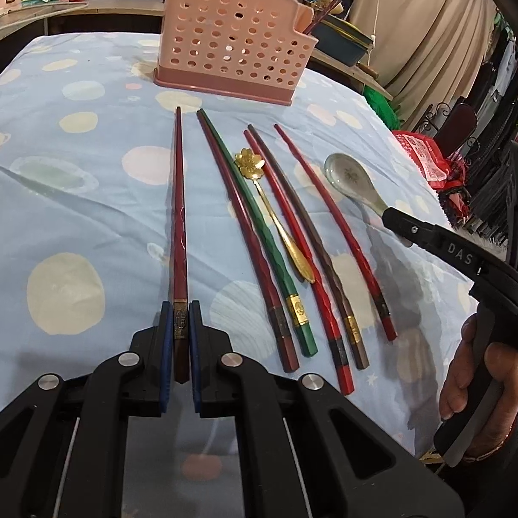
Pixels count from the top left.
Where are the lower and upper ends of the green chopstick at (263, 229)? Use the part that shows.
(312, 356) and (200, 108)

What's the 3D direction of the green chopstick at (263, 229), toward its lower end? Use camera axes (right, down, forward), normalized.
x=0.36, y=0.87, z=-0.33

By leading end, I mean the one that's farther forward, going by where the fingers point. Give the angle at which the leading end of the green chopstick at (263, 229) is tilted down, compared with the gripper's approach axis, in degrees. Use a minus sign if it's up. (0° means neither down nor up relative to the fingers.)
-45

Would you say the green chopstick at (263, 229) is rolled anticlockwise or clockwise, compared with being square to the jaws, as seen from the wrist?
anticlockwise

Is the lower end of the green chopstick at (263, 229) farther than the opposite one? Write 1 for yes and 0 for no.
0

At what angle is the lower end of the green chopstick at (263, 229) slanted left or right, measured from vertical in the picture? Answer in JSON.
{"direction": "right", "degrees": 24}

